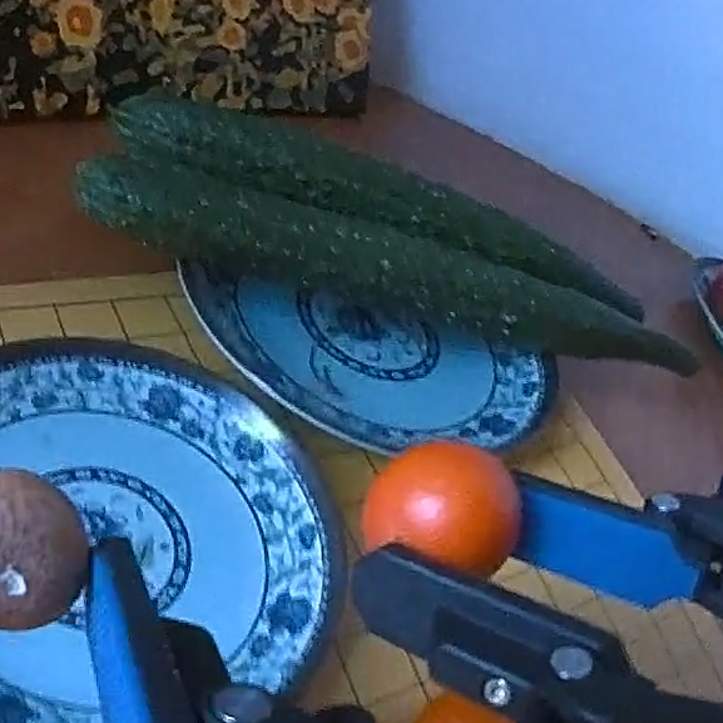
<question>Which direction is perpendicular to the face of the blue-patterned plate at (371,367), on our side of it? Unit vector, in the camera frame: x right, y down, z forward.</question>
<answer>(0.37, -0.72, -0.59)</answer>
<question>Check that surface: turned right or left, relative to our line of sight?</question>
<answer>Right.</answer>
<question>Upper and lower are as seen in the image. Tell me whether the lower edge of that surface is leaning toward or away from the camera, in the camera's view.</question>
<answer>Toward.</answer>
